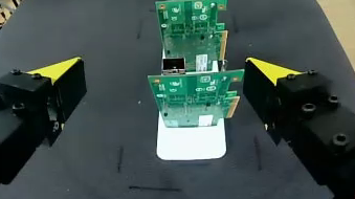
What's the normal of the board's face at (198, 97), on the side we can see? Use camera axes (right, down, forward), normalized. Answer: (-0.01, 0.91, -0.42)
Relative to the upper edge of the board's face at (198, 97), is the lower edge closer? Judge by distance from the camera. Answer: no
